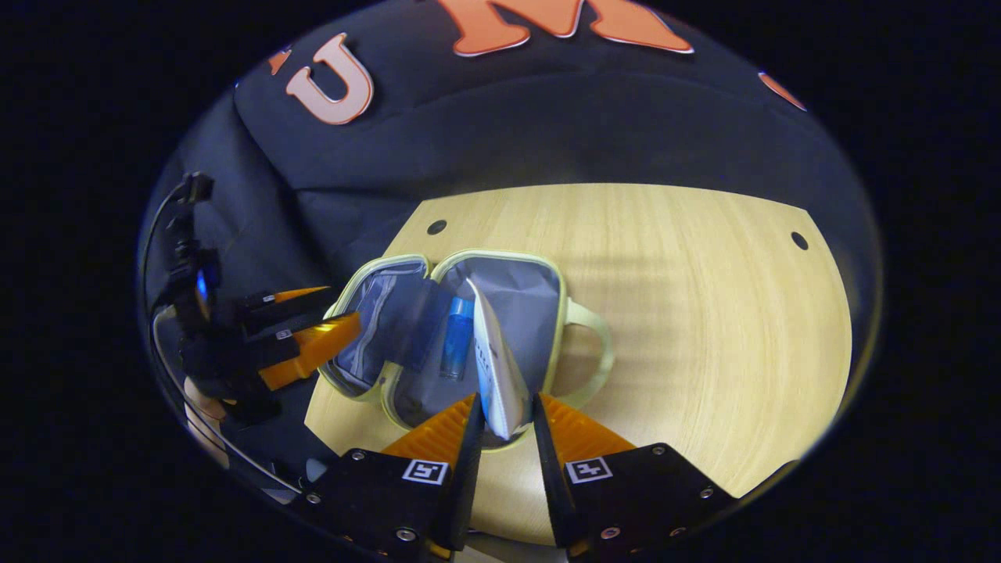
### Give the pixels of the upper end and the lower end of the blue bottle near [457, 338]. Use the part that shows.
[464, 297] and [452, 379]

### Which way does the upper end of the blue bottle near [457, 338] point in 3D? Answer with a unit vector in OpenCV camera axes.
[0.07, -0.85, 0.52]

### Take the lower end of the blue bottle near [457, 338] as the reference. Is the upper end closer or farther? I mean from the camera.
Farther.

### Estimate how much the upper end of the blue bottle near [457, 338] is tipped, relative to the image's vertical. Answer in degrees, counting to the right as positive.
9

